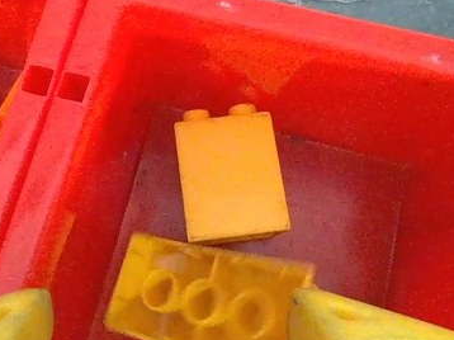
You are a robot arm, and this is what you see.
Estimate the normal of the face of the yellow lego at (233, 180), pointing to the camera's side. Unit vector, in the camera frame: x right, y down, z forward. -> (0.04, -0.18, -0.98)
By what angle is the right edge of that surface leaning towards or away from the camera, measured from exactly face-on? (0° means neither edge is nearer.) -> away by 3 degrees
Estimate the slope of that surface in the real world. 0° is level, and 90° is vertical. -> 2 degrees
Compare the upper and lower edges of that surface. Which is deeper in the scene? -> upper
